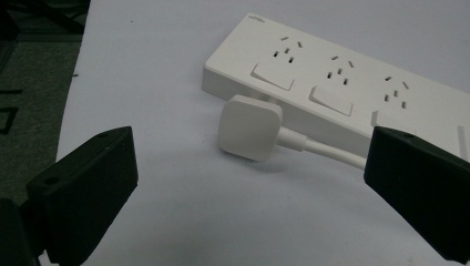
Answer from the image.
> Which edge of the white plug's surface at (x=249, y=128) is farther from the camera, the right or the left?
left
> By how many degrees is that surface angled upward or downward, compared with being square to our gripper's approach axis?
down by 7 degrees
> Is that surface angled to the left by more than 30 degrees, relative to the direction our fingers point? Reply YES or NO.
NO
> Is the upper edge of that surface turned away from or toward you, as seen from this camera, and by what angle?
toward by 23 degrees
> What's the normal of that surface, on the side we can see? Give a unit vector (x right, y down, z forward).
(-0.24, 0.40, -0.89)
